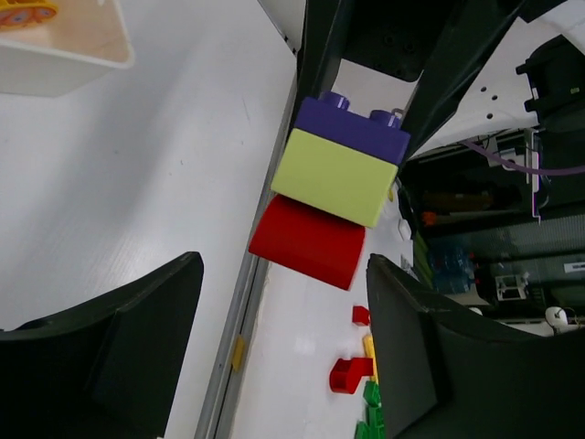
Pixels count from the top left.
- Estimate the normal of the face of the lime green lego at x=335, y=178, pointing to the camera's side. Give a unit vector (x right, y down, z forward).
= x=-0.07, y=-0.01, z=-1.00
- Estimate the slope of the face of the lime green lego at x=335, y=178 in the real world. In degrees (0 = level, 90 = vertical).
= 61°
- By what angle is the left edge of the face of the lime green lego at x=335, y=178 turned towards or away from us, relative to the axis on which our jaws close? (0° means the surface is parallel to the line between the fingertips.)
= 4° away
